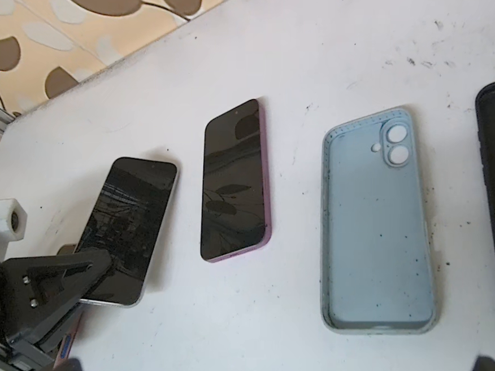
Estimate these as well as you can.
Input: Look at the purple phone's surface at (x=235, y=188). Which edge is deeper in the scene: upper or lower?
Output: upper
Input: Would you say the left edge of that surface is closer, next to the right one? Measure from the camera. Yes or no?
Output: no
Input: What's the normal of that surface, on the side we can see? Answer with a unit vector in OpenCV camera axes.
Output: (-0.57, -0.39, -0.72)
